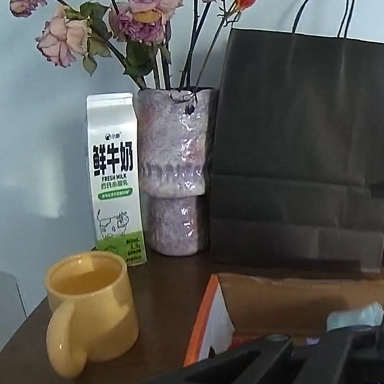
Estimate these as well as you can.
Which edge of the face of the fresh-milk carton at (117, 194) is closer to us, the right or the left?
the left edge

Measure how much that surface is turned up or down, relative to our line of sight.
down by 14 degrees

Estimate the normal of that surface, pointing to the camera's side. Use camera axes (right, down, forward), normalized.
(0.36, 0.23, -0.91)

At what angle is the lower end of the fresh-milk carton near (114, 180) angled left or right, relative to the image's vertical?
right by 2 degrees

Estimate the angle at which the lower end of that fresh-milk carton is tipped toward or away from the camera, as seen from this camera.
away from the camera by 12 degrees

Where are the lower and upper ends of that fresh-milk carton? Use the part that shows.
(122, 267) and (115, 93)

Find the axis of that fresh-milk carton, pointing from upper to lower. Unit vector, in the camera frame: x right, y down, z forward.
(0.02, 0.97, 0.23)

